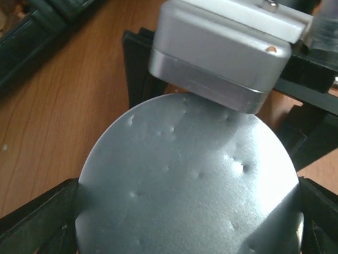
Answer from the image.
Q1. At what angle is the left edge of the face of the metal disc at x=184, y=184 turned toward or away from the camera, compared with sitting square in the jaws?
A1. 1° away from the camera

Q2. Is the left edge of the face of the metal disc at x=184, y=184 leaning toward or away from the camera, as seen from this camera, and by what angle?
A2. 2° away from the camera

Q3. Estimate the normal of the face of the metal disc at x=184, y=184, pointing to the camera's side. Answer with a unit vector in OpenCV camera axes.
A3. [-0.09, -0.18, -0.98]

